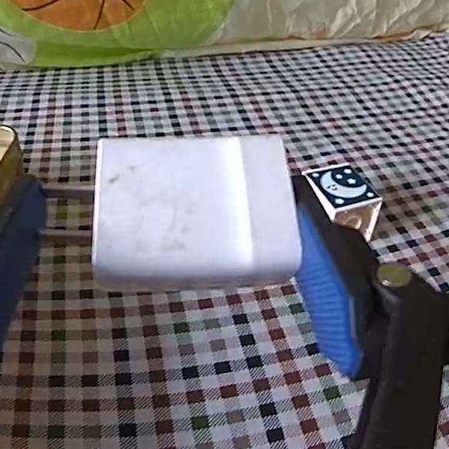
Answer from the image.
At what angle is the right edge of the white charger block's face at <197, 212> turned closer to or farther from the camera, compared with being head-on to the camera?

4° farther from the camera

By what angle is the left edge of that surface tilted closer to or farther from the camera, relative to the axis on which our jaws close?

1° farther from the camera

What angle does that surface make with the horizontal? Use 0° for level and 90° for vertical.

30°

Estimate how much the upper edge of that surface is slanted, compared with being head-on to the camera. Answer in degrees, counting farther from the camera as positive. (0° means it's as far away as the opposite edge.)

18

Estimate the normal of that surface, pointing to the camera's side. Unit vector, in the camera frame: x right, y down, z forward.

[0.12, -0.29, -0.95]

